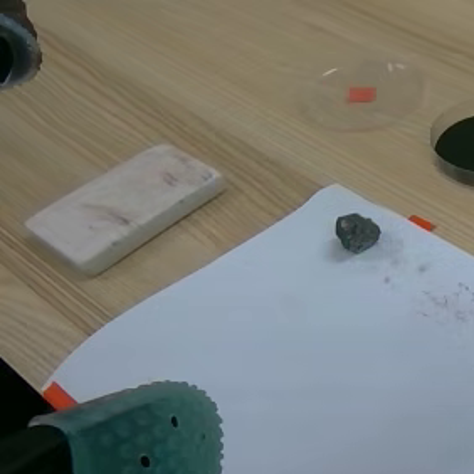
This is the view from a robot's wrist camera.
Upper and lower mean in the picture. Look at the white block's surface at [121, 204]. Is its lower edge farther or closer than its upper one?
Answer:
closer
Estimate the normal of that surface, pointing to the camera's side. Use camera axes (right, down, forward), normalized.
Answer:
[-0.31, -0.72, -0.62]
